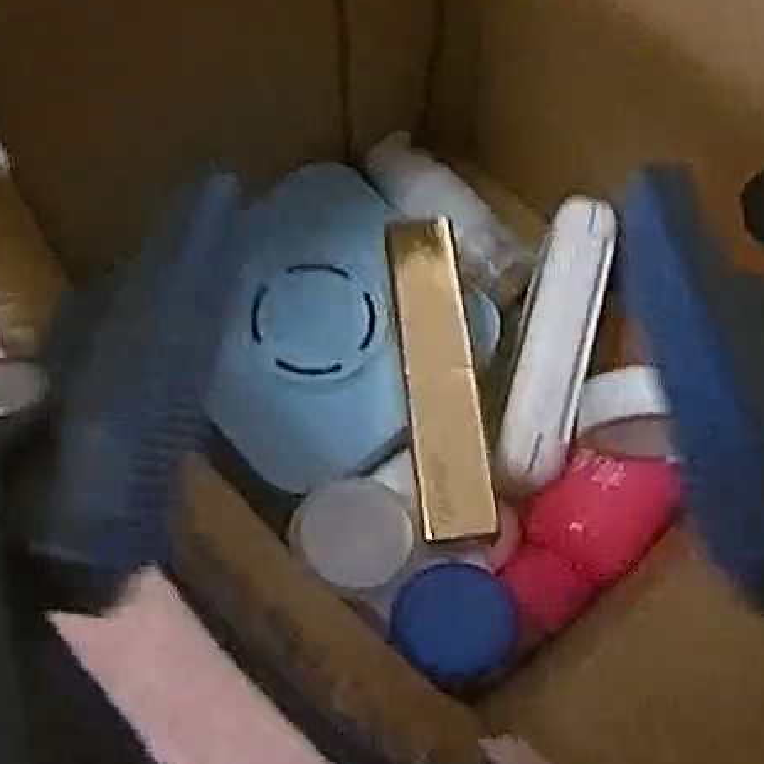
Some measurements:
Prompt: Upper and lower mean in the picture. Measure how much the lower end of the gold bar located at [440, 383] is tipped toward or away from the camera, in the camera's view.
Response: 21 degrees toward the camera

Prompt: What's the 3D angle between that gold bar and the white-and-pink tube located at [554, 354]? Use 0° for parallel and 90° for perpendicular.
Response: 22 degrees

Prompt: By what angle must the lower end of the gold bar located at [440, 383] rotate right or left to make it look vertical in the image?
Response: turn it 8 degrees left

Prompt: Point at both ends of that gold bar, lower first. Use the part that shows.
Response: [464, 552] and [417, 213]

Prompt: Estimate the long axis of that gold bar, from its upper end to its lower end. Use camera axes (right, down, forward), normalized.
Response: x=0.09, y=0.93, z=-0.35

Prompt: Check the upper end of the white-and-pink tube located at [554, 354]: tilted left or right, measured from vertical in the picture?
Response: right

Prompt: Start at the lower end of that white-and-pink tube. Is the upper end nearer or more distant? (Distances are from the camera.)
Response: more distant

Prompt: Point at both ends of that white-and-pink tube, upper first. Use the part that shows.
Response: [589, 196] and [515, 510]

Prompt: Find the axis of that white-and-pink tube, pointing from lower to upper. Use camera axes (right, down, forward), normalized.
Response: x=0.28, y=-0.91, z=0.29

